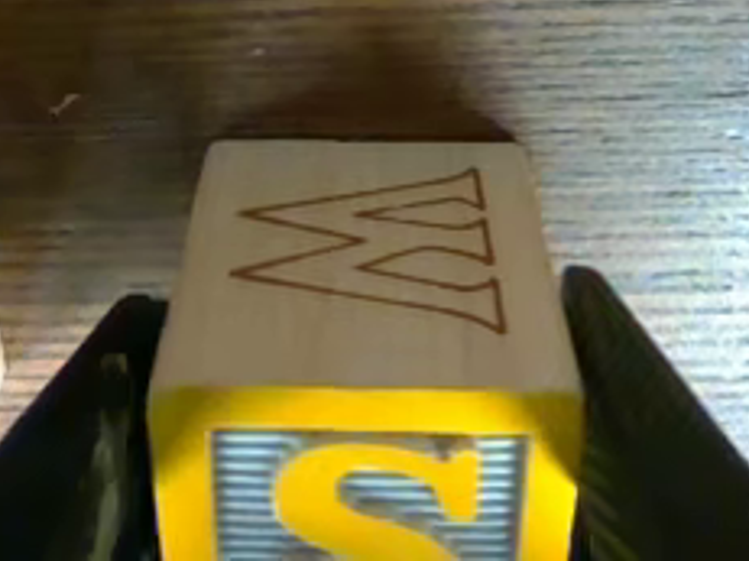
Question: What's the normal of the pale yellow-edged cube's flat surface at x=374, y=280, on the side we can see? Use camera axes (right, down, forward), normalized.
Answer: x=0.02, y=-0.74, z=-0.67

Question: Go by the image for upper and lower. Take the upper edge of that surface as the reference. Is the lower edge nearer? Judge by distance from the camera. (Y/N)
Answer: Y

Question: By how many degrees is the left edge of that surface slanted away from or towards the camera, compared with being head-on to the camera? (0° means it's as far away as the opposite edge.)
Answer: towards by 1°

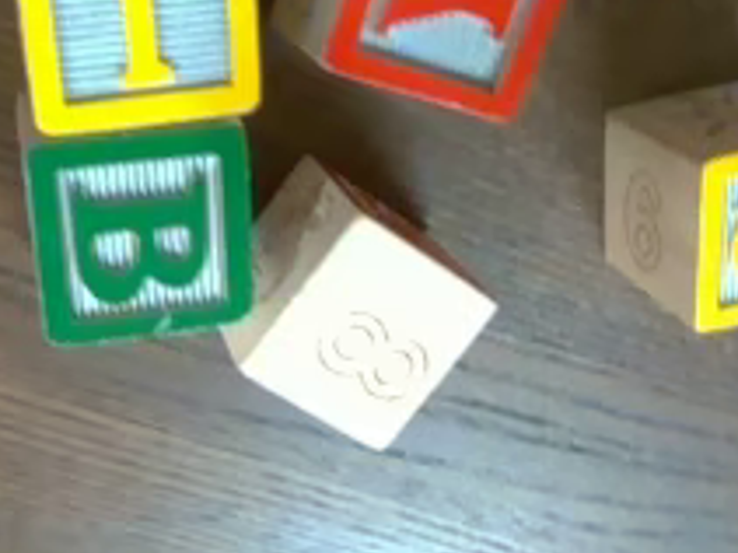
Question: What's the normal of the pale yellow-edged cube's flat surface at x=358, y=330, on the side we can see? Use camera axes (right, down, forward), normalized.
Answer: x=0.27, y=0.39, z=-0.88

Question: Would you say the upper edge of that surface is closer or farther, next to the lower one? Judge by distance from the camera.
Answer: closer

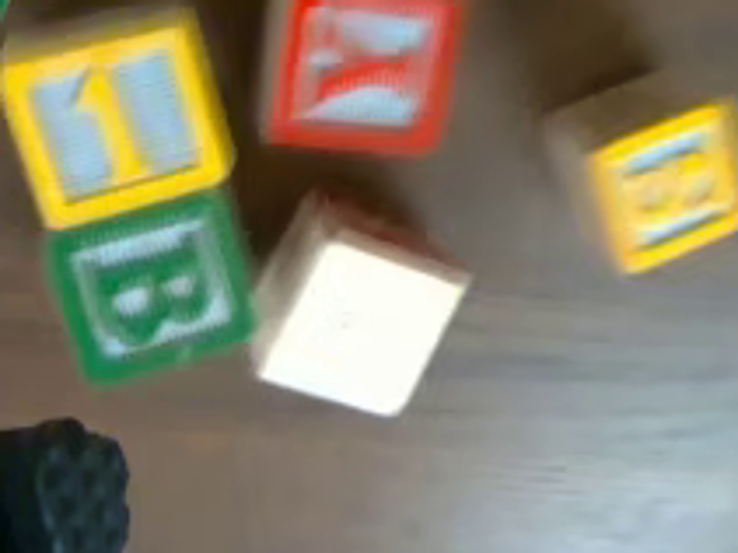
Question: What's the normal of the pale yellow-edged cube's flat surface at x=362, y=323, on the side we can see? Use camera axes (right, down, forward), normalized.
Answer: x=0.17, y=0.38, z=-0.91

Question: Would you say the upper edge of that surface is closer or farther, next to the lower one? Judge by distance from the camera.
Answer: closer

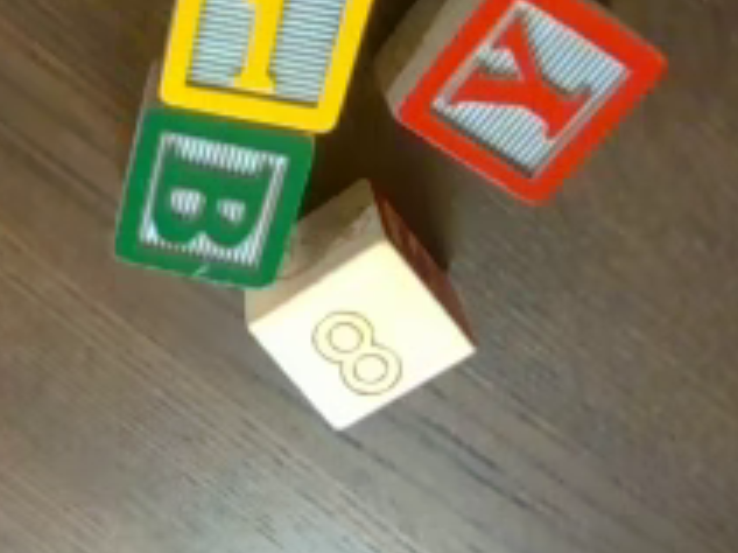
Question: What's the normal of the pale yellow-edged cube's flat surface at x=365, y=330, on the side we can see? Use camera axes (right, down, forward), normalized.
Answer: x=0.09, y=0.43, z=-0.90

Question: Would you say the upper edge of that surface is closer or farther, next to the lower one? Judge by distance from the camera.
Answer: closer

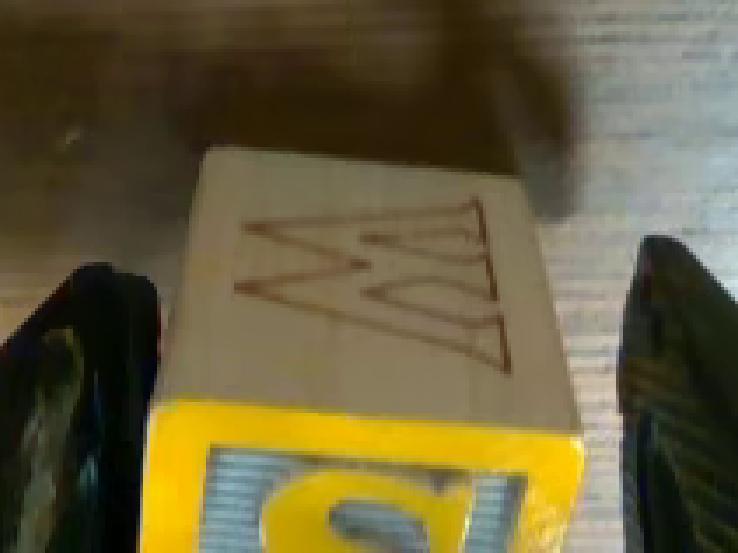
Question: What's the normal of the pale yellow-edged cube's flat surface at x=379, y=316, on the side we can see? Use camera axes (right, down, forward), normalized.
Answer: x=0.10, y=-0.76, z=-0.64

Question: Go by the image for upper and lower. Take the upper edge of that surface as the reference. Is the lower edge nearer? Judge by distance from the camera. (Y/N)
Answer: Y

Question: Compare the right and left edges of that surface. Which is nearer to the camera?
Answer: left

